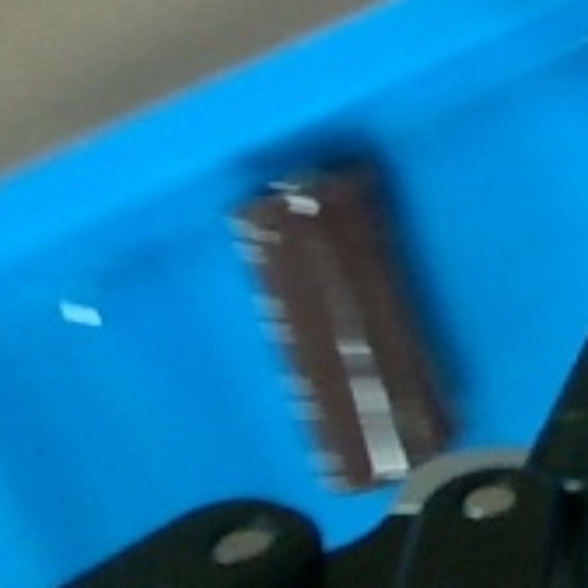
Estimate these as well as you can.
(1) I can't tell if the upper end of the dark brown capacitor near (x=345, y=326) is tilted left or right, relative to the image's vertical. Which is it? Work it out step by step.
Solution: Ends: upper (x=295, y=176); lower (x=397, y=481)
Result: left
